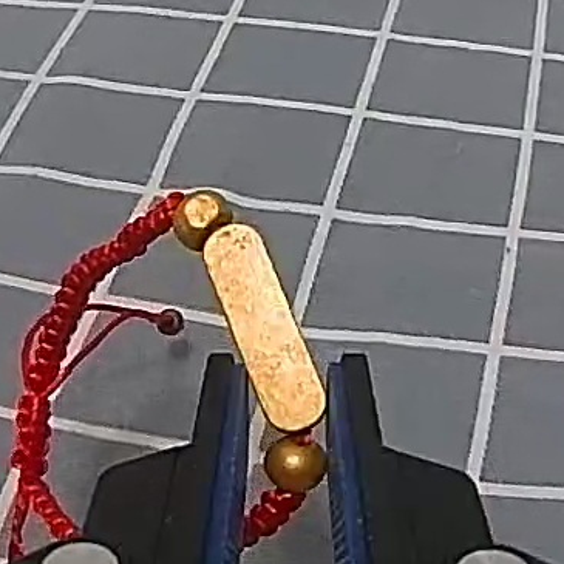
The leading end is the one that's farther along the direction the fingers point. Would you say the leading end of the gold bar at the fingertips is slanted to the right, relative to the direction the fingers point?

no

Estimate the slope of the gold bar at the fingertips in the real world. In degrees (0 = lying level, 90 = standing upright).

3°

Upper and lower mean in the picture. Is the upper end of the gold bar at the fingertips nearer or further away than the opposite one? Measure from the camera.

further away

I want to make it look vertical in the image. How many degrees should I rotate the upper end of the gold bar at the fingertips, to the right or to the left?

turn it right by 22°

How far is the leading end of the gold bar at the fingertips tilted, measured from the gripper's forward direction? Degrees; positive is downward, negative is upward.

-36

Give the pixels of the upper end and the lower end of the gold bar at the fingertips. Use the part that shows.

(223, 225) and (306, 430)

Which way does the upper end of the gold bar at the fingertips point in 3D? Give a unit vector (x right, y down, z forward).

(-0.34, -0.80, 0.49)

